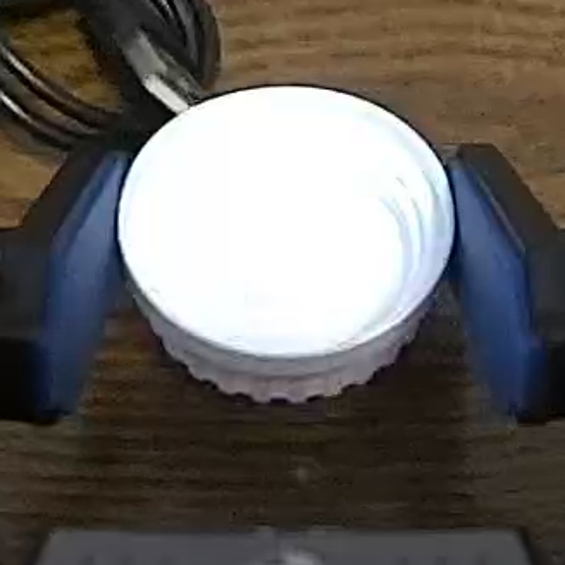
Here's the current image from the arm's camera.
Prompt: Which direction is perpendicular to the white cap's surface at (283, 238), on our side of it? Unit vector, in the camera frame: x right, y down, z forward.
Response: (0.05, -0.46, -0.89)

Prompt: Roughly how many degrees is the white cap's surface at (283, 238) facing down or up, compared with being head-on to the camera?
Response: 29° up

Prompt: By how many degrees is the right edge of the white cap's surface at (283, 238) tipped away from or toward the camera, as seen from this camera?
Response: 3° away

